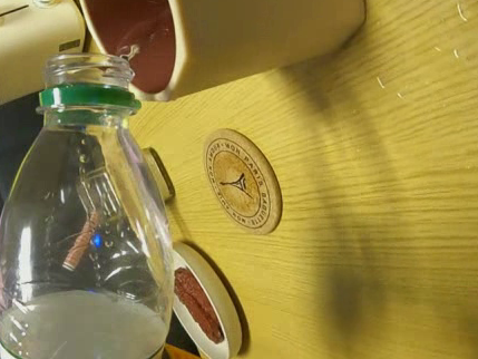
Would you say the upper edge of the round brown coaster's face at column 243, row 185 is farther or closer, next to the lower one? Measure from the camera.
closer
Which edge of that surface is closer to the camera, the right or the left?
right
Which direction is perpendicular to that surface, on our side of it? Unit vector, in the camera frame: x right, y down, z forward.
(-0.79, 0.38, -0.48)
